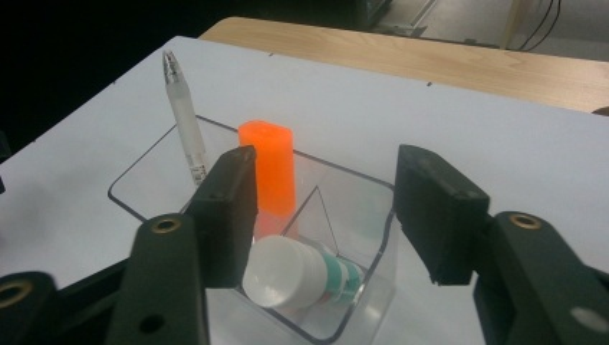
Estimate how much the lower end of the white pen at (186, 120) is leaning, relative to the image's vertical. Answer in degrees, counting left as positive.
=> -15
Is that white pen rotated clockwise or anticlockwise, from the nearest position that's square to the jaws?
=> anticlockwise
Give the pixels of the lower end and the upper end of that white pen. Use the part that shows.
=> (203, 183) and (167, 50)
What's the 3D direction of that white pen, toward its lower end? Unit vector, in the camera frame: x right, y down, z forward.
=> (0.15, 0.93, 0.32)
